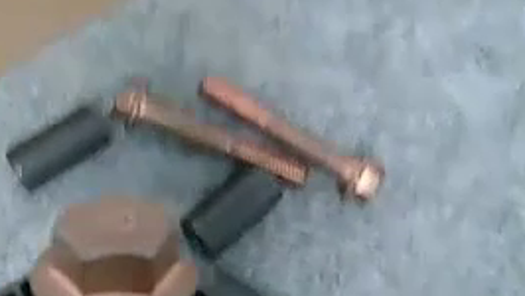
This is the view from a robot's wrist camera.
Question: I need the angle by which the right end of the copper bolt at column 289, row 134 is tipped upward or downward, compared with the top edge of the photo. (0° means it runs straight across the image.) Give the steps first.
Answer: Ends: right column 378, row 190; left column 203, row 80
Result: 32° downward

